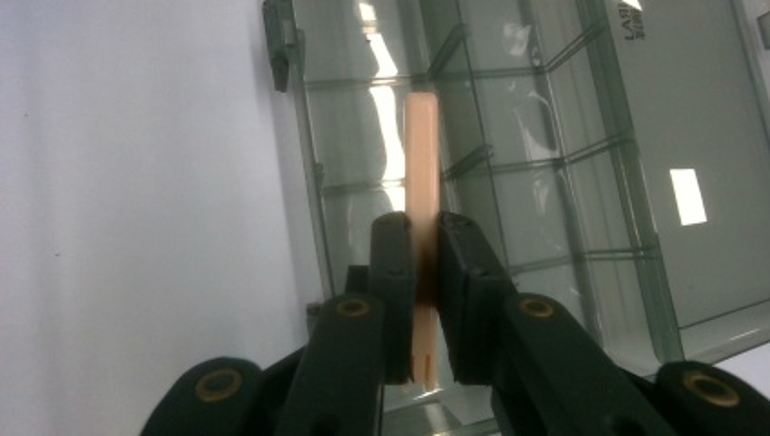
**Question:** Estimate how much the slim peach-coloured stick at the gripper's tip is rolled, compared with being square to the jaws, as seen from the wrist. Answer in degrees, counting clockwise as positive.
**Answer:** -2

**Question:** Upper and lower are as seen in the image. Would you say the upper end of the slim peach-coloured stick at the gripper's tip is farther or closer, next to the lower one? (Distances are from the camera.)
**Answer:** closer

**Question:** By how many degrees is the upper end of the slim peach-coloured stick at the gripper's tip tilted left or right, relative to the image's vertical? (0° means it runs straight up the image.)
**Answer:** left by 1°

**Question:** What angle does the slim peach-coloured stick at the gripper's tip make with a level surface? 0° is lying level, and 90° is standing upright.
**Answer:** 12°

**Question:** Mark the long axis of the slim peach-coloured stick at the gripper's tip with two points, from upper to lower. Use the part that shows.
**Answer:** (x=421, y=93) and (x=426, y=389)

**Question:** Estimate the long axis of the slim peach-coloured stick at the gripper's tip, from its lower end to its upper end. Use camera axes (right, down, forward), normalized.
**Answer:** (-0.03, -0.99, -0.11)

